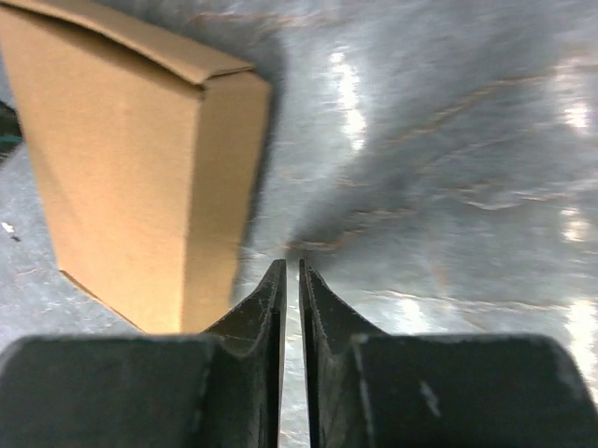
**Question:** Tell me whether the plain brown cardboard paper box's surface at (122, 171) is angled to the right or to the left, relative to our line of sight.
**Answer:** left

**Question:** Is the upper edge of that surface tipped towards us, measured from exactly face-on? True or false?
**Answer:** true

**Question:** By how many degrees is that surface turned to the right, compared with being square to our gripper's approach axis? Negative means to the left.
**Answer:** -30

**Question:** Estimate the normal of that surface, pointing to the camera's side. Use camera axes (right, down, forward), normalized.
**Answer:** (-0.46, 0.46, -0.76)

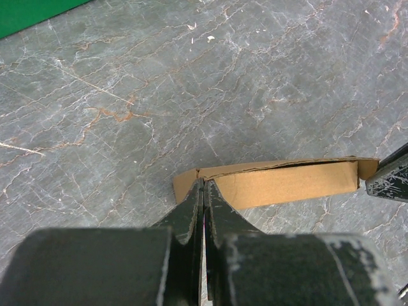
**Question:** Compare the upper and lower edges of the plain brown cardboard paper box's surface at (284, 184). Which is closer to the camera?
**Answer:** upper

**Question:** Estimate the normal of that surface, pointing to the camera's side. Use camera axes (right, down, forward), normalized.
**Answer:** (0.28, 0.11, -0.95)

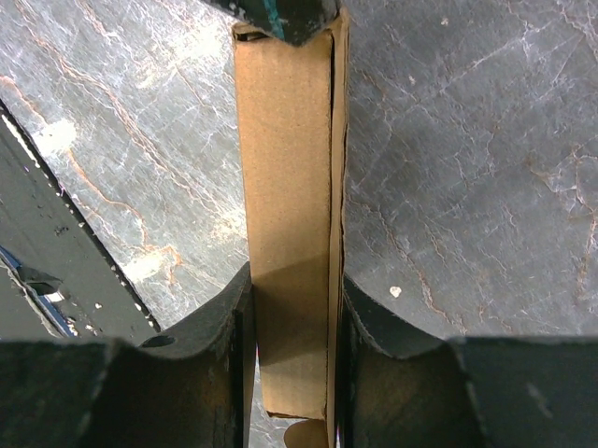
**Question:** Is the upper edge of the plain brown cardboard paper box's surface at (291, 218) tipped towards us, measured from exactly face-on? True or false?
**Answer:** true

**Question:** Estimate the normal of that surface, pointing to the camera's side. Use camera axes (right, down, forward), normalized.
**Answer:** (-0.19, 0.38, -0.91)

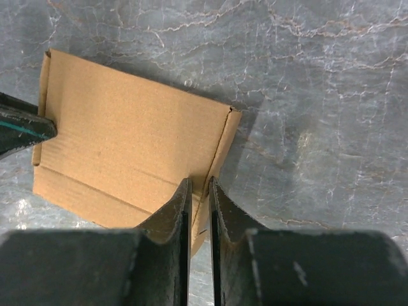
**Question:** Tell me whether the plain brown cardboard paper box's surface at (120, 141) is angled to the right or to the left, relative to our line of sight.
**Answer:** left

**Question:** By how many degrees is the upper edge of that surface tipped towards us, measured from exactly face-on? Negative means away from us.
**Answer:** 10

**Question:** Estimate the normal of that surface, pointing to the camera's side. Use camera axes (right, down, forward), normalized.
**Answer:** (-0.27, 0.19, -0.95)

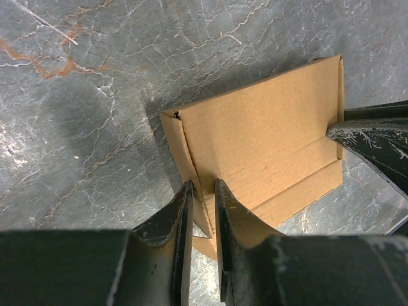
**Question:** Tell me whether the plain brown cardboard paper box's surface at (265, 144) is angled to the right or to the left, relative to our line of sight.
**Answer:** right

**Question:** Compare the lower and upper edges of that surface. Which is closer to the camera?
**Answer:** upper

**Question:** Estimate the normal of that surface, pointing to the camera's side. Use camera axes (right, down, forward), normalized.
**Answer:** (0.46, 0.26, -0.85)

